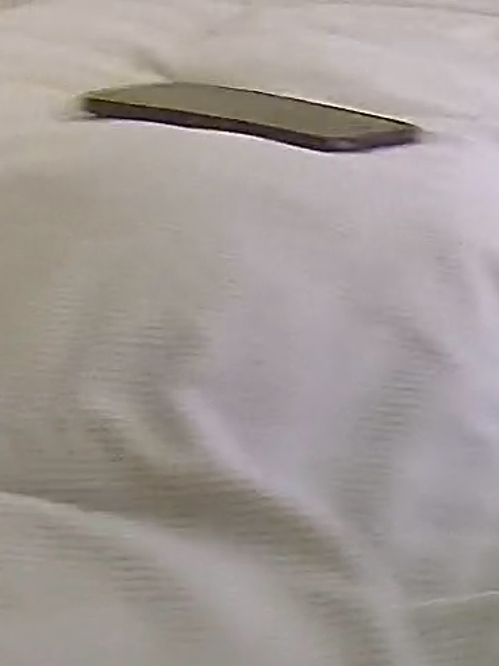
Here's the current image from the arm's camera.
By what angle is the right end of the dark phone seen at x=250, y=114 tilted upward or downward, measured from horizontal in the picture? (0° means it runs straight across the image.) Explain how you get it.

Ends: right x=416, y=146; left x=81, y=96
Result: 9 deg downward

